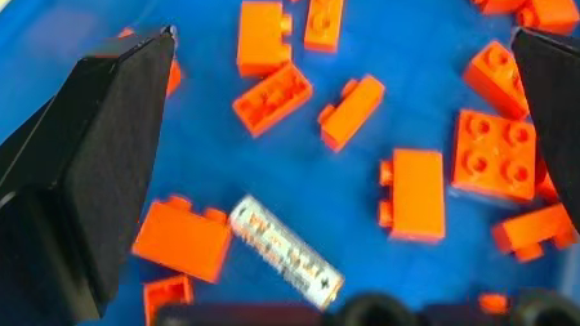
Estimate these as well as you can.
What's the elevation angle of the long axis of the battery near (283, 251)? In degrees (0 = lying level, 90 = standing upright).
1 deg
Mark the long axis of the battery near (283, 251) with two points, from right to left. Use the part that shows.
(334, 298) and (235, 206)
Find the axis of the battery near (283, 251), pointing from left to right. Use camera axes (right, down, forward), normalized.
[0.76, 0.62, -0.22]
